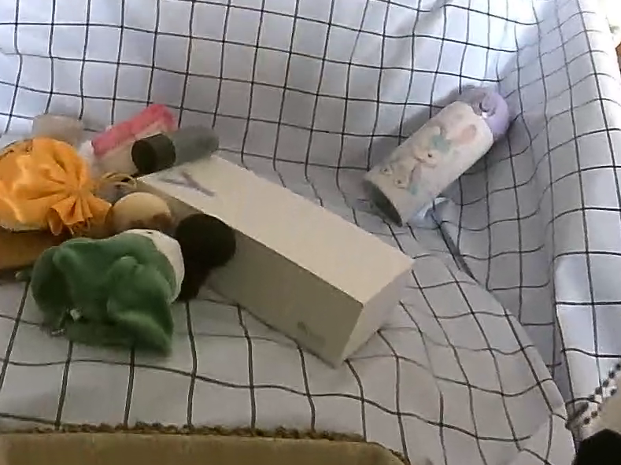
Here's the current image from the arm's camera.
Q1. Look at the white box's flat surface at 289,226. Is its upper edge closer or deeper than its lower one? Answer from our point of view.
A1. Deeper

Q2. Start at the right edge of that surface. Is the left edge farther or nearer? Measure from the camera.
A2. Nearer

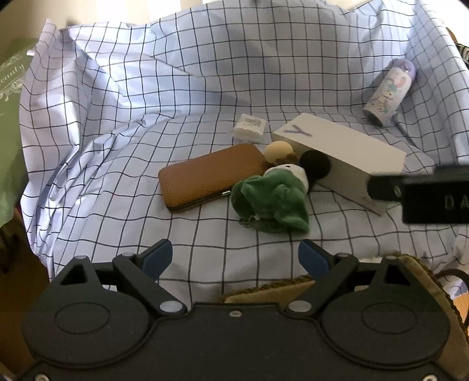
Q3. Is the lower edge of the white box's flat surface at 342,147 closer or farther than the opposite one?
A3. Closer

